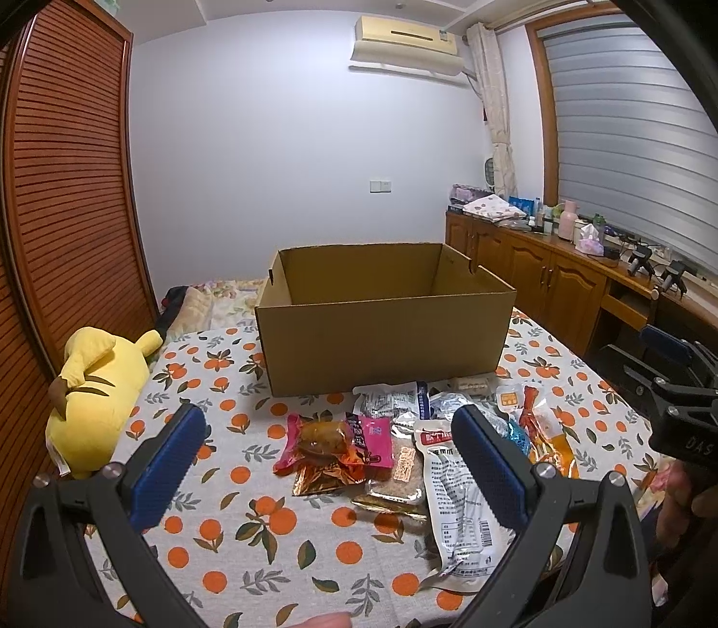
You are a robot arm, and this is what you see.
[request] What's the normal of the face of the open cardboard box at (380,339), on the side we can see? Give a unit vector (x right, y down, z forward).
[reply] x=0.16, y=0.48, z=-0.86
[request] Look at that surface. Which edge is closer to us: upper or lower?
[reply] Upper.
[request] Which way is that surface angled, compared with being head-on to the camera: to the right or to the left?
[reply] Right.
